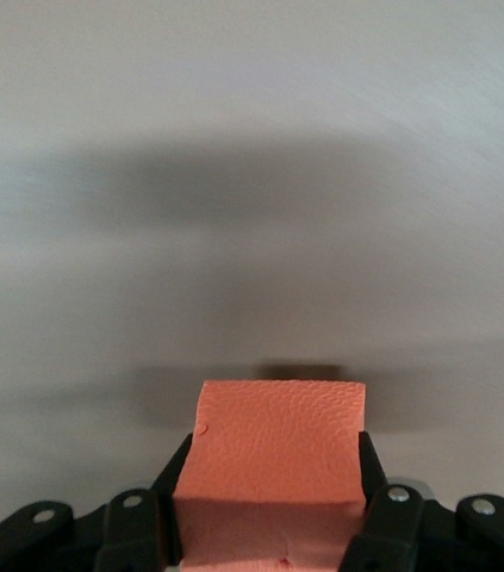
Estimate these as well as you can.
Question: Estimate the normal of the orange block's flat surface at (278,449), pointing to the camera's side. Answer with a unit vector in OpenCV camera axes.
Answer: [-0.07, -0.83, -0.55]

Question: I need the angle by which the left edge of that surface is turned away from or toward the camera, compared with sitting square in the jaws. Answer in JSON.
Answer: {"direction": "none", "degrees": 0}

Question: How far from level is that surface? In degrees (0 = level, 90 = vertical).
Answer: 71°

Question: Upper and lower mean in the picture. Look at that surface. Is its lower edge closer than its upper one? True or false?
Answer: true

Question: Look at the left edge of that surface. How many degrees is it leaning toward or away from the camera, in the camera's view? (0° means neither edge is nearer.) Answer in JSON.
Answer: {"direction": "away", "degrees": 3}

